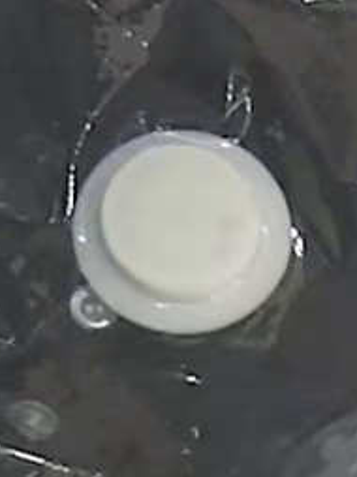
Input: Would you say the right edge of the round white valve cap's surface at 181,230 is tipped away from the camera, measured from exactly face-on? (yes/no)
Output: yes
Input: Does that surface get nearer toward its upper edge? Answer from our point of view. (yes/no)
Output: no
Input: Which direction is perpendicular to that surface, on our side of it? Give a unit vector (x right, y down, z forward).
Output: (0.20, -0.39, -0.90)
